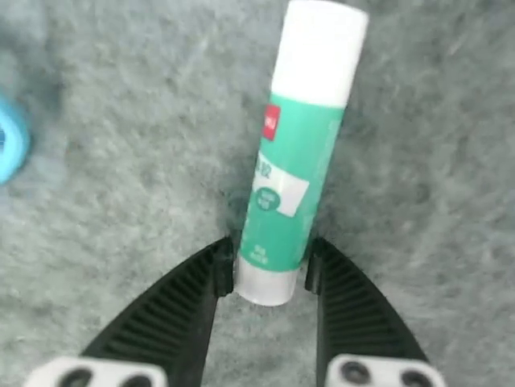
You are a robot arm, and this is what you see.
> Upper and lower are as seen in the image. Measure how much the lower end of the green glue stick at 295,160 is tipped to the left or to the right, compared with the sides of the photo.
To the left by 15 degrees
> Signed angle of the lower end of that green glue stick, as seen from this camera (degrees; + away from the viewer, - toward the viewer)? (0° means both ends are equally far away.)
16
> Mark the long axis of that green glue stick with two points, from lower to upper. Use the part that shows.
257,303 and 336,2
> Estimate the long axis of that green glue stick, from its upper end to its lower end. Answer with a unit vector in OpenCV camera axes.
[-0.21, 0.91, 0.35]
